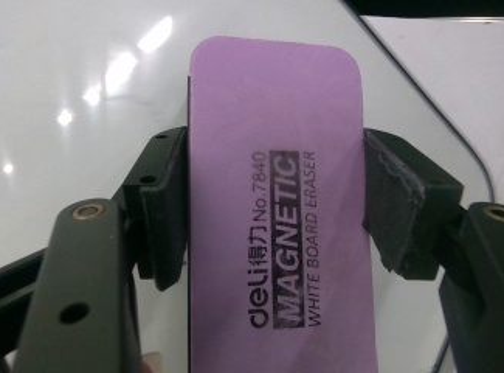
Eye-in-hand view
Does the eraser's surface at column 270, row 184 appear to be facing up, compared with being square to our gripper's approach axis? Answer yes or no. yes
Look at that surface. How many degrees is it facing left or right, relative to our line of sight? right by 12°
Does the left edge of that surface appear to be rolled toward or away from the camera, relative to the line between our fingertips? toward
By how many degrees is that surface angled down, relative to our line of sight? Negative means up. -7
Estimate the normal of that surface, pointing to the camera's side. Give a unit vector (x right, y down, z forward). x=0.15, y=-0.11, z=-0.98
